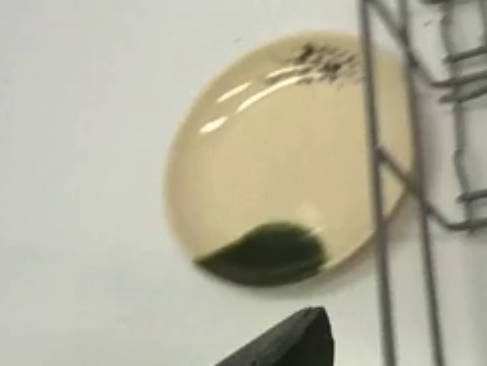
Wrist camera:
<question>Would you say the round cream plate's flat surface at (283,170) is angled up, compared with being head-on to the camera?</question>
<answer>Yes.</answer>
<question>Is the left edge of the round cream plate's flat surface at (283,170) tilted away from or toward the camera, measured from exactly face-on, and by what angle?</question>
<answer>Away by 31 degrees.</answer>
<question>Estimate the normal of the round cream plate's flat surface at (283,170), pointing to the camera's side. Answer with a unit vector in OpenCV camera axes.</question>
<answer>x=-0.50, y=-0.40, z=-0.77</answer>
